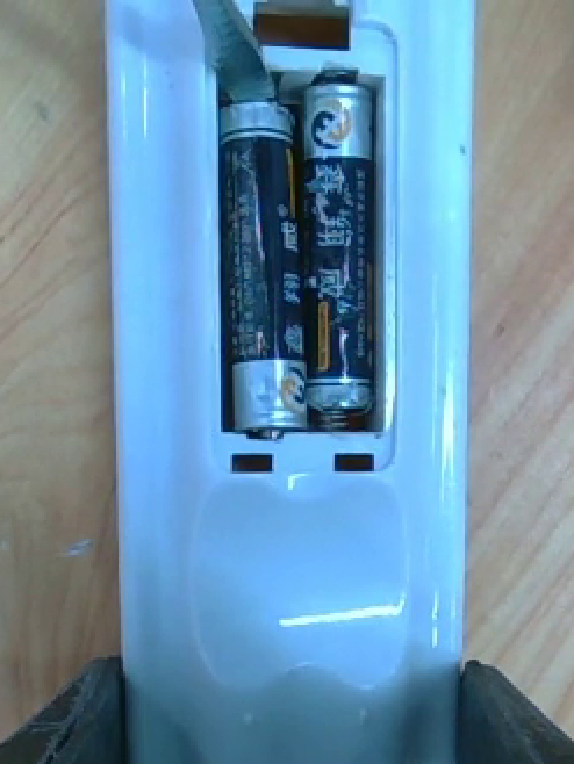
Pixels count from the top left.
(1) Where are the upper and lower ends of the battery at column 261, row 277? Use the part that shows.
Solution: column 255, row 103 and column 267, row 437
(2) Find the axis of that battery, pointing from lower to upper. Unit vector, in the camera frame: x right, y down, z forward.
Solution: (-0.03, -1.00, 0.07)
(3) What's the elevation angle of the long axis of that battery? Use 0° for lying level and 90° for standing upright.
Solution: 0°
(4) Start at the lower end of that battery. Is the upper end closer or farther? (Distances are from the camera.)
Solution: farther
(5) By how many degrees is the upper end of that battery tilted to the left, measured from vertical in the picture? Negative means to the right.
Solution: 2
